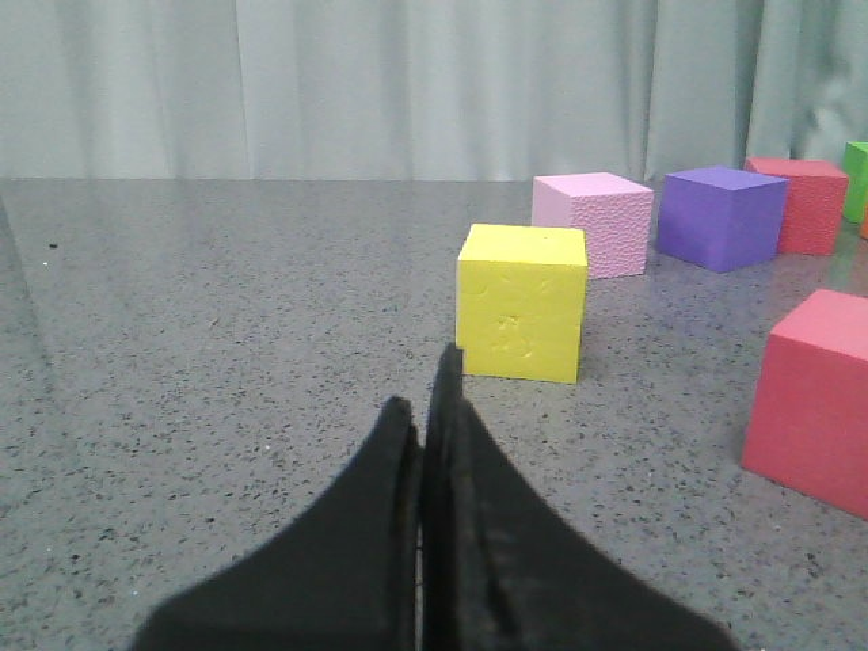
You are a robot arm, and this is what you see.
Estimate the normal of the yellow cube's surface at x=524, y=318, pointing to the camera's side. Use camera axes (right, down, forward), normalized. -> [-0.18, 0.42, -0.89]
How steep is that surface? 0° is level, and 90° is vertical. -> 90 degrees.
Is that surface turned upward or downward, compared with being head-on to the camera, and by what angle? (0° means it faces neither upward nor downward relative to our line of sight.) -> Down by 24 degrees.
